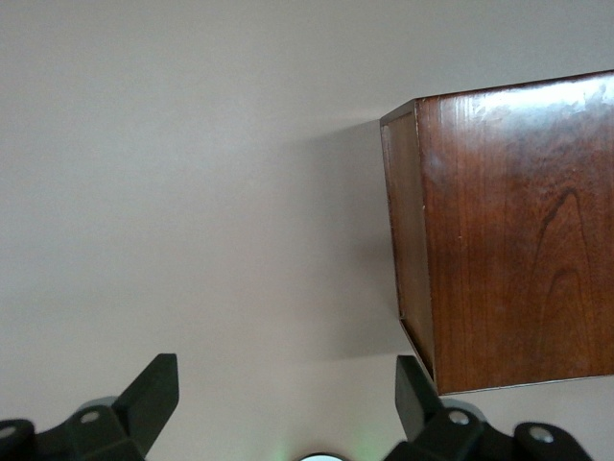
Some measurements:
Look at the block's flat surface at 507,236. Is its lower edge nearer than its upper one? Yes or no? no
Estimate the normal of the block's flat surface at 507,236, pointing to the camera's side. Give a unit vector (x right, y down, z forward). [-0.03, 0.19, -0.98]
